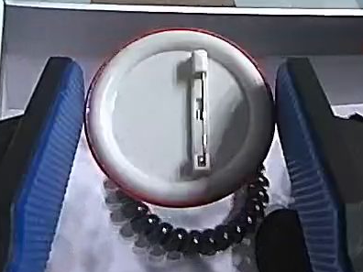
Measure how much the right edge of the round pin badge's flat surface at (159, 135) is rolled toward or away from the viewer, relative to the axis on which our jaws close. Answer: 0 degrees
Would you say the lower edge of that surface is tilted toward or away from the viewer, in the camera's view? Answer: Toward
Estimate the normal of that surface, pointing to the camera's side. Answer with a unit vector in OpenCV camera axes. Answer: (0.02, -0.22, -0.98)
